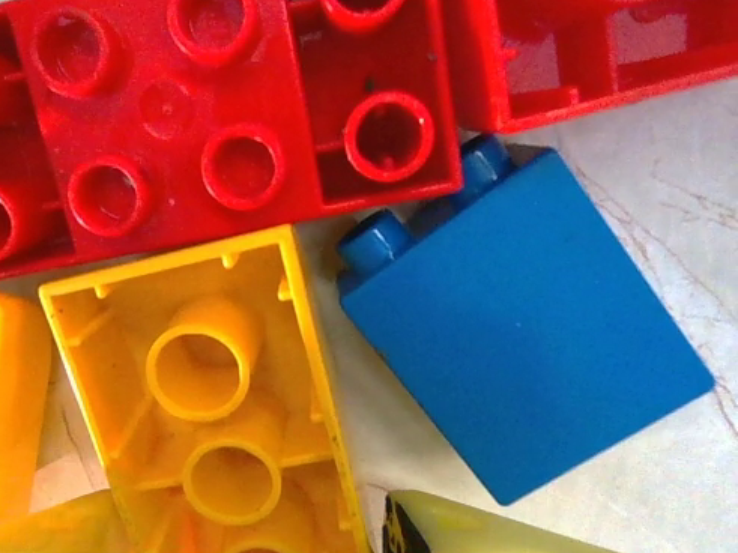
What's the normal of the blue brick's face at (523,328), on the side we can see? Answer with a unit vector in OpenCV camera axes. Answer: (0.04, 0.28, -0.96)
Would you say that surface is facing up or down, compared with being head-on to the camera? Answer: Down
